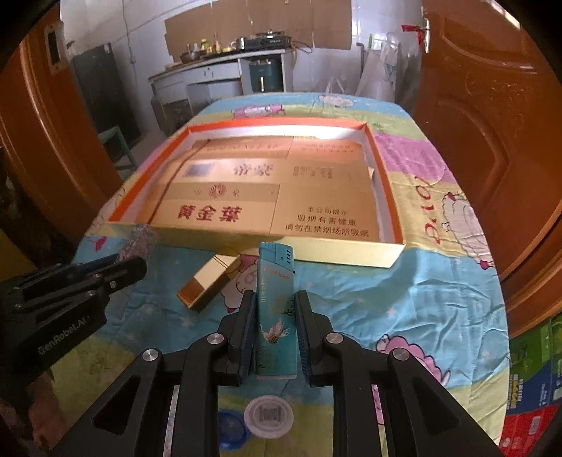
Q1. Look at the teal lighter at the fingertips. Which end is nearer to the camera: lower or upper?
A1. Lower.

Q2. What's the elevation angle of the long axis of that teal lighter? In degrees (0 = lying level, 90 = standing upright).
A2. 2°.

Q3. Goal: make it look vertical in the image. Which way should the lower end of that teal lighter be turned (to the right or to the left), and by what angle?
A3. Turn it left by 1°.

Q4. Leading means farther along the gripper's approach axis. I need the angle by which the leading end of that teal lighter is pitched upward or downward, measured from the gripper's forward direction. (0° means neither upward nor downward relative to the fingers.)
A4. Up by 40°.

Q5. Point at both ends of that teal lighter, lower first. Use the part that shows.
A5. [276, 378] and [274, 242]

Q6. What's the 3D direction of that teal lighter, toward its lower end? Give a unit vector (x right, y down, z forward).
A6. x=0.02, y=0.78, z=-0.62

